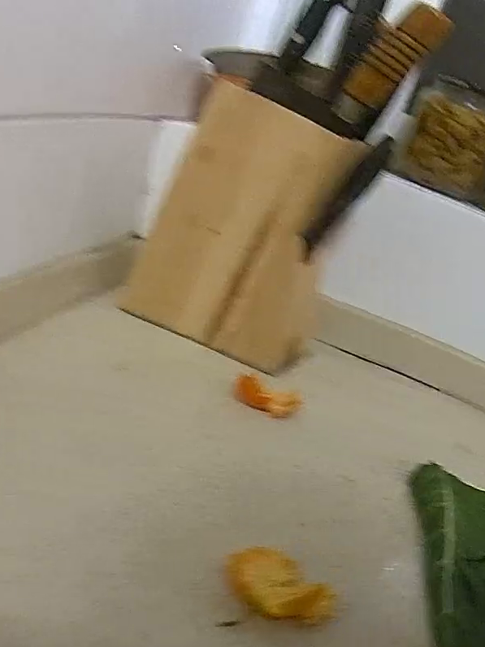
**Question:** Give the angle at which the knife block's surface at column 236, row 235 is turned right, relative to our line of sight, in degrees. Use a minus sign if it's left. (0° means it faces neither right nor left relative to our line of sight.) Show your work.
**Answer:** Normal (right, down, forward): (-0.46, 0.21, -0.86)
Result: -28

